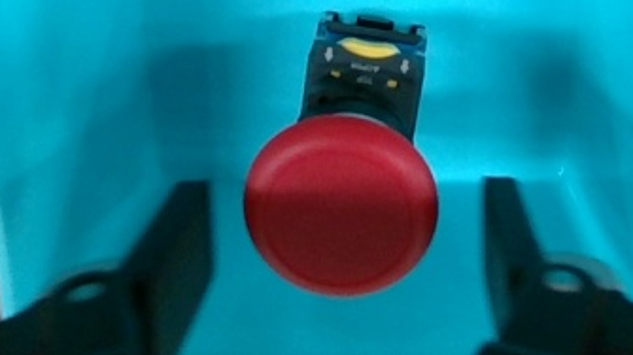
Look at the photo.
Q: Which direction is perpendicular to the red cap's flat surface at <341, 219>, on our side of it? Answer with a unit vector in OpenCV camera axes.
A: x=-0.11, y=0.46, z=-0.88
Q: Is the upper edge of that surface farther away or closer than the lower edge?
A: Closer
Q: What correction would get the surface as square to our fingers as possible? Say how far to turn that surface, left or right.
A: Turn it right by 1 degree
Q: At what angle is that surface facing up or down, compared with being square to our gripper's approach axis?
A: Down by 4 degrees
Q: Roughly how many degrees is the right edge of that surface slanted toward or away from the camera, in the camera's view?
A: Toward by 5 degrees
